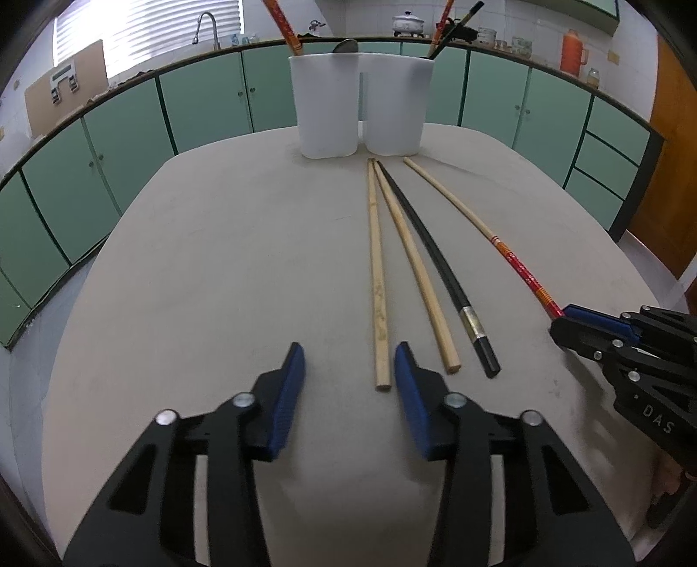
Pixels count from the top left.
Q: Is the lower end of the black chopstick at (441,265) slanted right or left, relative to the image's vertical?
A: right
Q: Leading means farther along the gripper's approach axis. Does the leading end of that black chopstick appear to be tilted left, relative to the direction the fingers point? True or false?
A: true
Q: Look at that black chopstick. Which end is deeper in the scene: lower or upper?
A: the upper end
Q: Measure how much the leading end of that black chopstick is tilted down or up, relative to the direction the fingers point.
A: 33 degrees up
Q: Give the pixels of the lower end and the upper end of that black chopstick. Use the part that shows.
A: (495,376) and (376,160)
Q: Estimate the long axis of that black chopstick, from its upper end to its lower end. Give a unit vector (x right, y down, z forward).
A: x=0.16, y=0.73, z=-0.66
